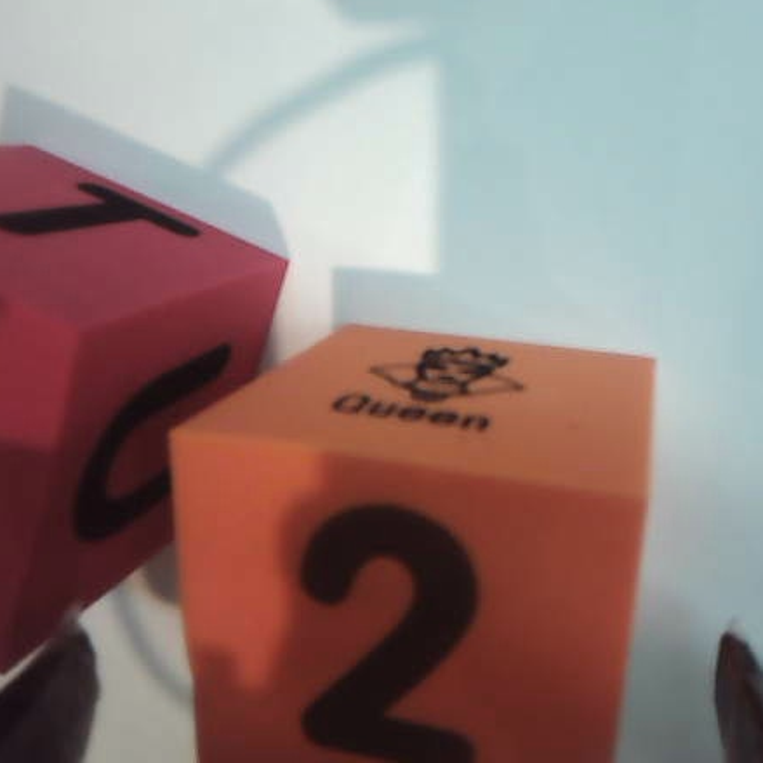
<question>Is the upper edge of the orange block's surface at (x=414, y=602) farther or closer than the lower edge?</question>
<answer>closer</answer>
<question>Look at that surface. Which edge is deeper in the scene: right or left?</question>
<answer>the left edge</answer>
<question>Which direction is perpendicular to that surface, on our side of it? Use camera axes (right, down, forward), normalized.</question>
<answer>x=-0.30, y=0.31, z=-0.90</answer>
